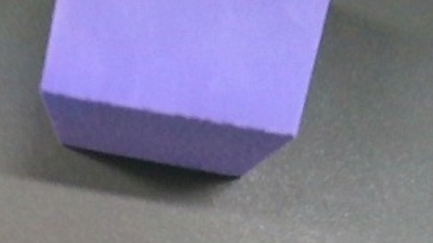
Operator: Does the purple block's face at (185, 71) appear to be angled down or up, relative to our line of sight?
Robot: Up.
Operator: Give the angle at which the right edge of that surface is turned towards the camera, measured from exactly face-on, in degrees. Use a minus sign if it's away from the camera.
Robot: -7
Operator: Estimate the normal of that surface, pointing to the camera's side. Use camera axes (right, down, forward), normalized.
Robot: x=0.16, y=-0.14, z=-0.98
